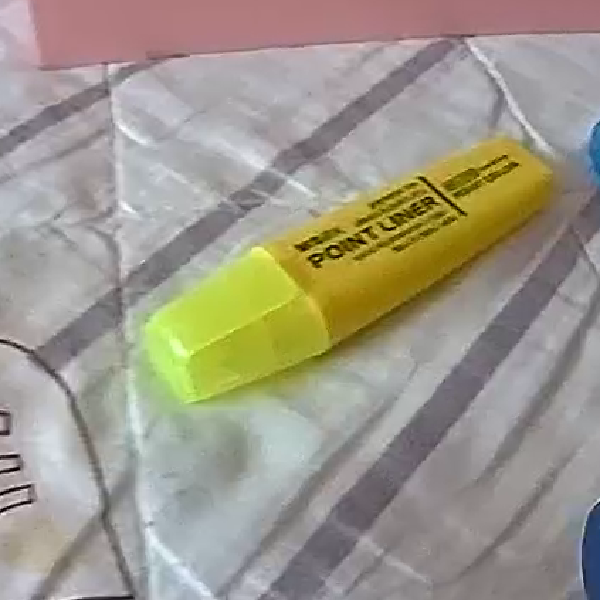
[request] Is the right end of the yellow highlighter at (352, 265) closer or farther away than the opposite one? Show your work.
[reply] Ends: right (543, 155); left (158, 372)
Axis, left to right (right, down, forward): (0.78, -0.44, 0.44)
Result: farther away
